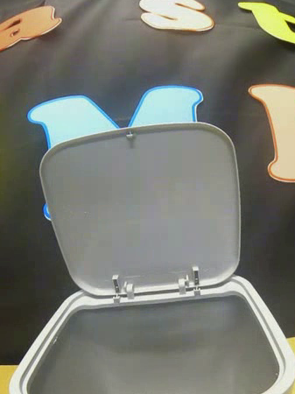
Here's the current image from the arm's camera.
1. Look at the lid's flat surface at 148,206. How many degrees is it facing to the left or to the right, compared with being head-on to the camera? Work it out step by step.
Normal (right, down, forward): x=-0.01, y=0.18, z=-0.98
Result: 0°
